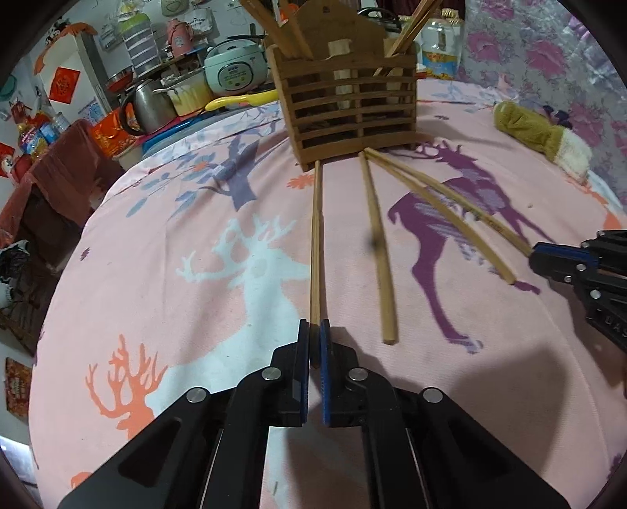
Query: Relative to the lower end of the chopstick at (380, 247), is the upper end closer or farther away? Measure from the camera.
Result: Farther away
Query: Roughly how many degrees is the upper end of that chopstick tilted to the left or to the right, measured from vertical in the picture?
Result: To the left by 9 degrees
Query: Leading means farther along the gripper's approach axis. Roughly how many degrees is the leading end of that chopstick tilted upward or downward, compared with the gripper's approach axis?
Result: Upward by 38 degrees
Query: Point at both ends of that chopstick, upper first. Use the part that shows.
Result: (362, 151) and (391, 344)
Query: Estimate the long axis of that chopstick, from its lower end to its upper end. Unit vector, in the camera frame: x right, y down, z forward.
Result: [0.07, -0.76, 0.64]
